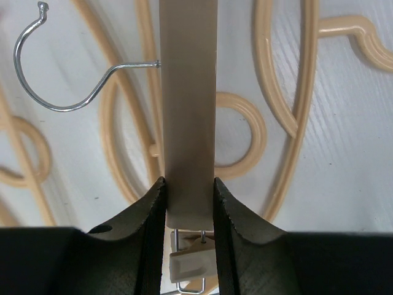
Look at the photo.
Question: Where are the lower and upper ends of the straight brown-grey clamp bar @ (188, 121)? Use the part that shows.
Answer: (191, 230) and (185, 0)

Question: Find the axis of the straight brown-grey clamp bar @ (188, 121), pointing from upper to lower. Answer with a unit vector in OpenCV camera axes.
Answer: [0.02, 0.96, 0.27]

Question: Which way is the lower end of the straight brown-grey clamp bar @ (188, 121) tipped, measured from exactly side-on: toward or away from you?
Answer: away

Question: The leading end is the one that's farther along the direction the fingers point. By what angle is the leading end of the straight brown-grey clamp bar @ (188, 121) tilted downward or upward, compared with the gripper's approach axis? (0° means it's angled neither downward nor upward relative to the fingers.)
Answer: 56 deg up

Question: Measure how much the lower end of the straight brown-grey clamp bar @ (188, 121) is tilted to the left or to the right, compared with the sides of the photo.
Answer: 2 deg right

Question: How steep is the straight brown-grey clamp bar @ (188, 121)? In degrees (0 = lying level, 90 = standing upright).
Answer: 2 deg

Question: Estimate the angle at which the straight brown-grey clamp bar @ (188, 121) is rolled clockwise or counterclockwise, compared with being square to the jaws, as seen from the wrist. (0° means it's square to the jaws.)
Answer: 2 deg CCW

